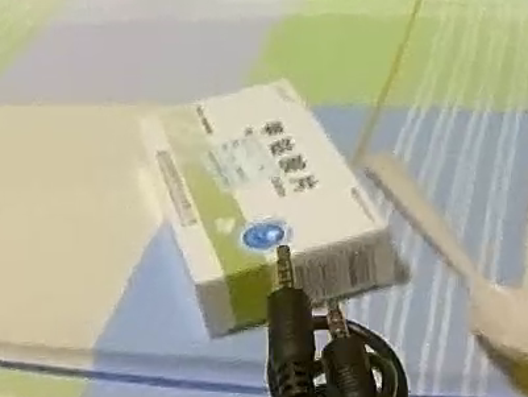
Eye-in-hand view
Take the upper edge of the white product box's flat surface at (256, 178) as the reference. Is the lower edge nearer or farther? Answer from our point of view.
Nearer
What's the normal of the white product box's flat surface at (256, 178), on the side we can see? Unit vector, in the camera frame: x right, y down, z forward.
(-0.13, -0.80, -0.58)
